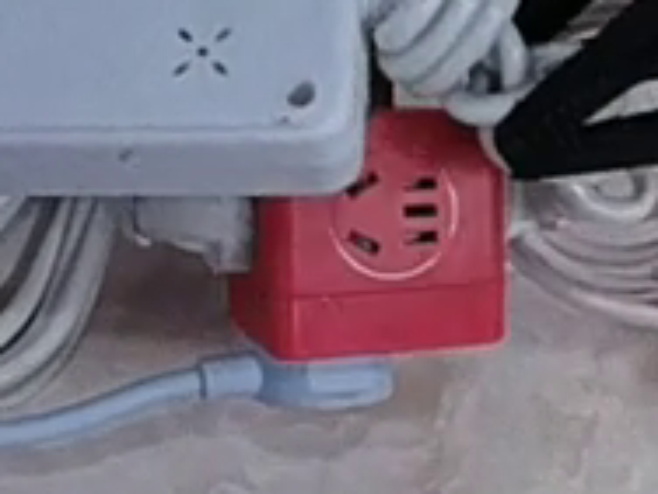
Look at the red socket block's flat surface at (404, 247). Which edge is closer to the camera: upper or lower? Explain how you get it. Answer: Normal (right, down, forward): [0.24, 0.22, -0.95]
Result: The upper edge
